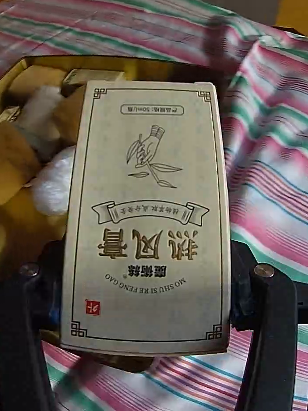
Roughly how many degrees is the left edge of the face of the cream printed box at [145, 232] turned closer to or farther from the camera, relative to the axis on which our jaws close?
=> 0°
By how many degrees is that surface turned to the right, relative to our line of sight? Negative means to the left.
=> 0
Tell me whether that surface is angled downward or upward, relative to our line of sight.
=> up
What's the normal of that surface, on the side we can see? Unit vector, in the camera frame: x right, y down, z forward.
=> x=0.03, y=-0.25, z=-0.97
